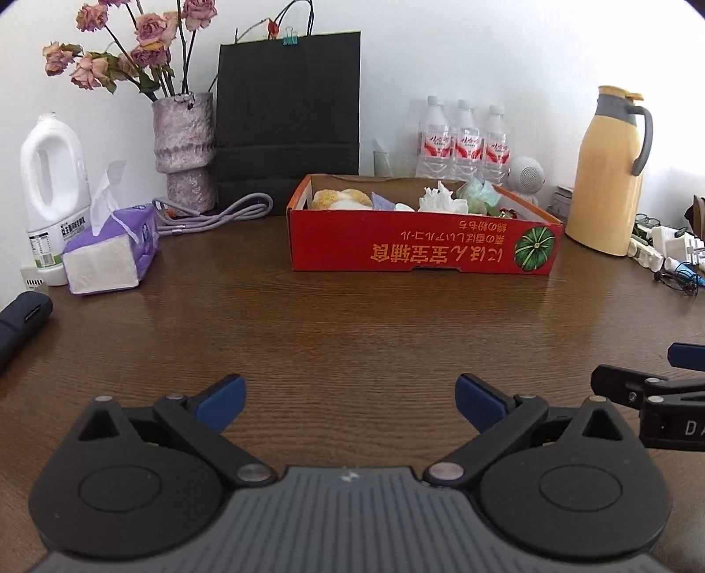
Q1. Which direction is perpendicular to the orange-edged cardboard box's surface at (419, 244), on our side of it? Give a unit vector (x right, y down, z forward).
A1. [0.03, 0.52, -0.86]

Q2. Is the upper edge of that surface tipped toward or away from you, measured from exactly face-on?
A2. toward me

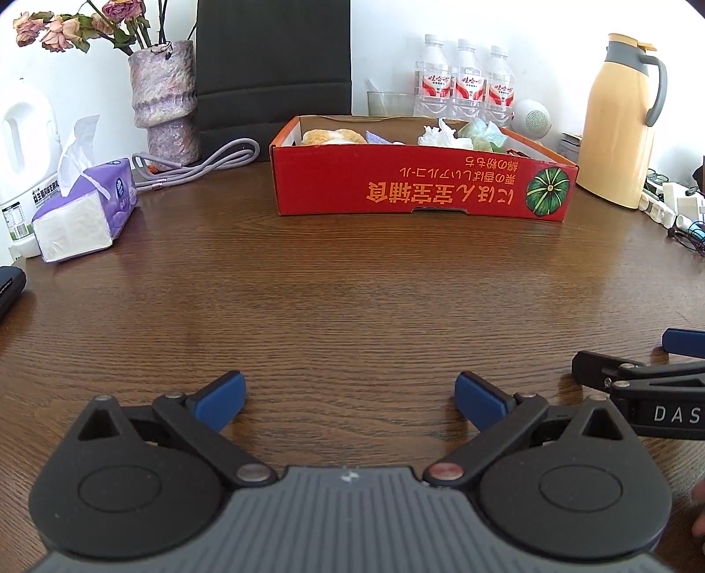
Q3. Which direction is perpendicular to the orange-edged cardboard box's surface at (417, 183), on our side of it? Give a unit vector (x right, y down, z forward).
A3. [0.05, 0.63, -0.77]

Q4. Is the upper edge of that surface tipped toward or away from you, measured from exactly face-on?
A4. toward me

